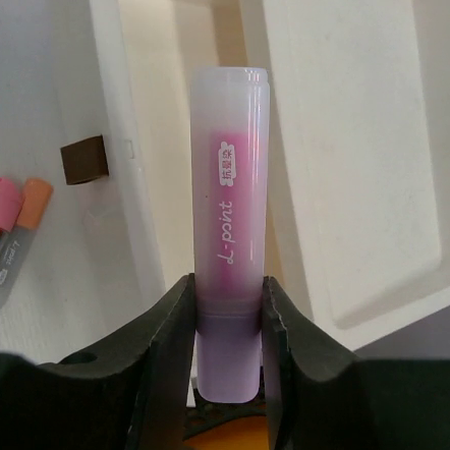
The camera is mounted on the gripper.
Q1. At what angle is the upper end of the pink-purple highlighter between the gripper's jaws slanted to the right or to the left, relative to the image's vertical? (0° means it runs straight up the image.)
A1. left by 1°

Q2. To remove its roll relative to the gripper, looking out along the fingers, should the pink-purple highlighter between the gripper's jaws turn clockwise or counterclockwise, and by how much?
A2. turn it CW by 1°

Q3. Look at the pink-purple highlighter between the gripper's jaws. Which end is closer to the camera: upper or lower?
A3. upper

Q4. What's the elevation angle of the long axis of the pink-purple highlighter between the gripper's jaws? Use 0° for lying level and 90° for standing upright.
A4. 13°

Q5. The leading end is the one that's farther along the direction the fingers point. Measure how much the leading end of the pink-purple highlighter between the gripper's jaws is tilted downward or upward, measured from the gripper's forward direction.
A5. up by 55°

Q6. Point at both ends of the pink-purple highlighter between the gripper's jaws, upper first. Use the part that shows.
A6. (226,67) and (234,402)

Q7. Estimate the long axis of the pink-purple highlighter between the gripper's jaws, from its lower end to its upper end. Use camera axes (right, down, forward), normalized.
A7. [-0.02, -0.97, -0.23]

